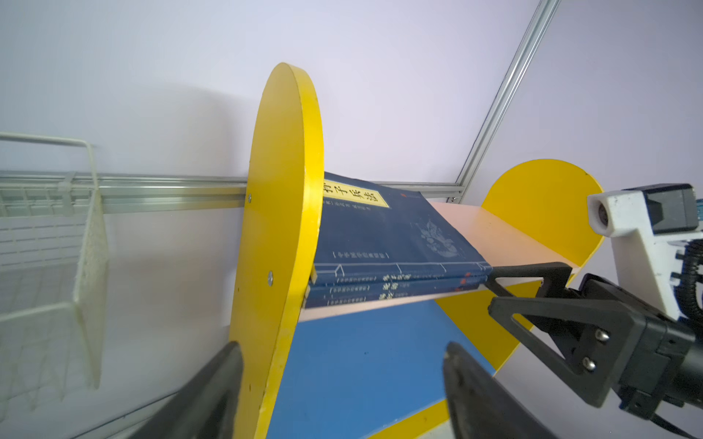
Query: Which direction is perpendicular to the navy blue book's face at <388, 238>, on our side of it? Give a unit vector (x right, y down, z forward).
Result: [0.35, -0.79, -0.50]
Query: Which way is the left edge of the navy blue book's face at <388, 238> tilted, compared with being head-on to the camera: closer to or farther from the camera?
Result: Closer to the camera
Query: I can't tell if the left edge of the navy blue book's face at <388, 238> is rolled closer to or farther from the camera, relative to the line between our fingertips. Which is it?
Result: Closer to the camera
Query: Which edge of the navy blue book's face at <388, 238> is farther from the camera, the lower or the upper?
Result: The upper edge
